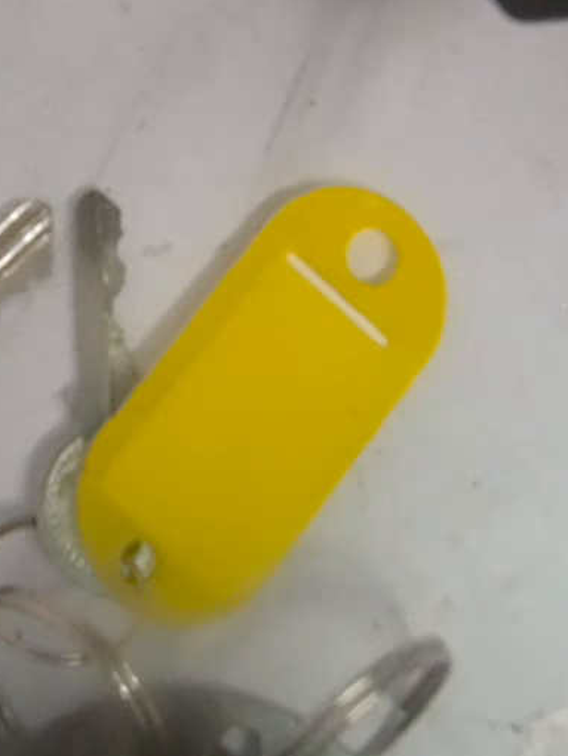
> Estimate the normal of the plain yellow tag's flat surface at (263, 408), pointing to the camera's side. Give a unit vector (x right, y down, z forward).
x=0.14, y=-0.06, z=-0.99
